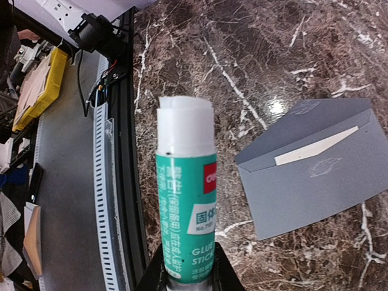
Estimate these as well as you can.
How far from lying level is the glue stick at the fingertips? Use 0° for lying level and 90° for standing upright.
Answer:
22°
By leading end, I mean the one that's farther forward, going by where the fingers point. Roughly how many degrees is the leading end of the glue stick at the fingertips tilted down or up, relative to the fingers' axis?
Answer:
72° up
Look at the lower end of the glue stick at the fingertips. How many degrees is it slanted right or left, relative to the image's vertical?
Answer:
2° right
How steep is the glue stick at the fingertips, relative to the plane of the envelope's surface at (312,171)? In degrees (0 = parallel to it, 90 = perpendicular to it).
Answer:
22°
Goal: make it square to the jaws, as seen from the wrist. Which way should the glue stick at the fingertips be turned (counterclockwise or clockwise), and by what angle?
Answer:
turn it 1° clockwise
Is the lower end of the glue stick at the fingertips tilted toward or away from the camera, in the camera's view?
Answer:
away
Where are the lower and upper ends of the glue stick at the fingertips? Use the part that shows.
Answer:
(190,290) and (185,95)
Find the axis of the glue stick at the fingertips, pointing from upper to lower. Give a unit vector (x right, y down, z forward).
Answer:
(0.02, 0.99, 0.13)
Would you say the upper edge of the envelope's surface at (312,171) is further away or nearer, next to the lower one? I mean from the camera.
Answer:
further away
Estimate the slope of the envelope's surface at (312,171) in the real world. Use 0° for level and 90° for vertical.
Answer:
0°
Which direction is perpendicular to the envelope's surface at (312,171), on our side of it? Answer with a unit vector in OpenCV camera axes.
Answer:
(-0.42, -0.26, -0.87)
